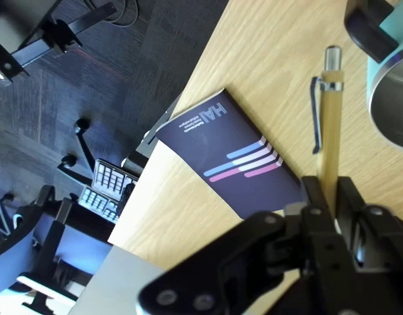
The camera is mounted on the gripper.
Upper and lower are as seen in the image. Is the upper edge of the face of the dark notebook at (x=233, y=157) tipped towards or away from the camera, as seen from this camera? Towards
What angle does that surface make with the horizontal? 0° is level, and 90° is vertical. 0 degrees
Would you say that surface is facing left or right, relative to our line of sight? Left
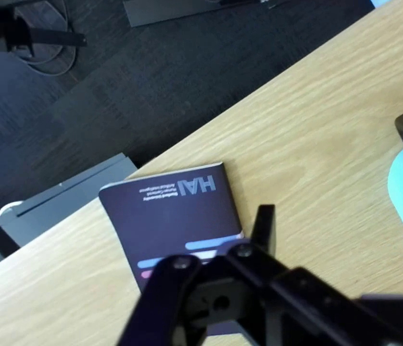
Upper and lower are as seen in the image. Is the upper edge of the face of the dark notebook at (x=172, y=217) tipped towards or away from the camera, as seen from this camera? Towards
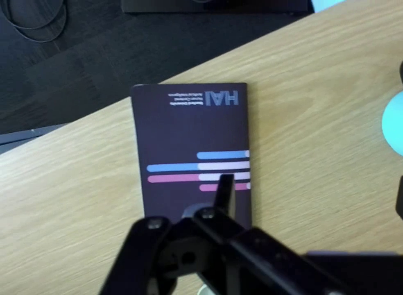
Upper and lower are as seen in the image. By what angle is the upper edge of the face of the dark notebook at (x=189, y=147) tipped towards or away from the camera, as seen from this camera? 13 degrees towards
